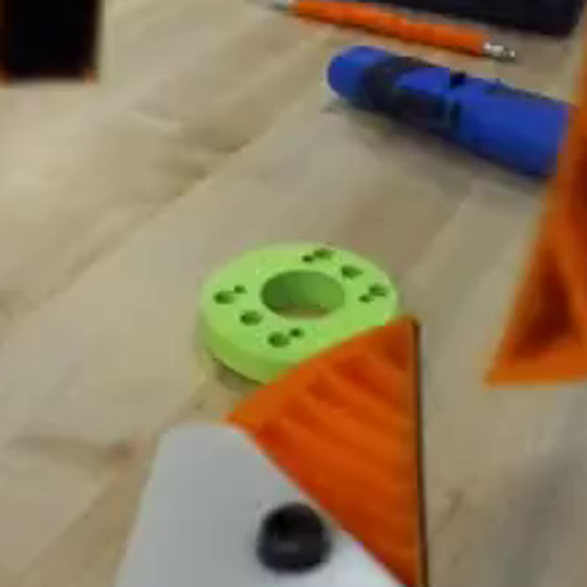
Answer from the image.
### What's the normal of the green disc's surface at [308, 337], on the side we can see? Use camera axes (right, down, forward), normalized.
[0.01, -0.81, -0.59]

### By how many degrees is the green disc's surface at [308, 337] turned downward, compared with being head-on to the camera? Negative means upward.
-51

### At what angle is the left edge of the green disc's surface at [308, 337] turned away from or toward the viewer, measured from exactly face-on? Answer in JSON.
{"direction": "toward", "degrees": 1}

